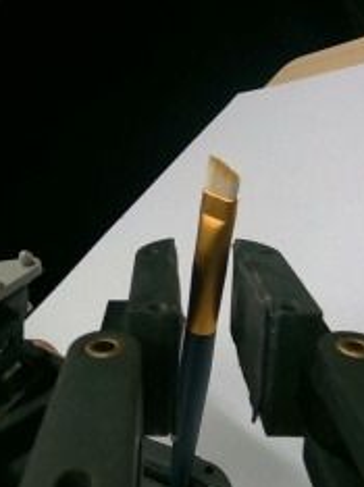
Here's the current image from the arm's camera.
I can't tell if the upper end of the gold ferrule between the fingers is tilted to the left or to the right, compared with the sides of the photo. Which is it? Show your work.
Ends: upper (222, 192); lower (199, 334)
Result: Right
